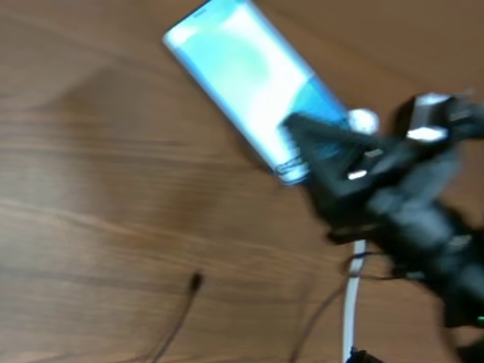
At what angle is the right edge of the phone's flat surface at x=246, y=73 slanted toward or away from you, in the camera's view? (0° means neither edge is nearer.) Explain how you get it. Normal (right, down, forward): (0.25, -0.20, -0.95)
Result: Away from me by 16°.
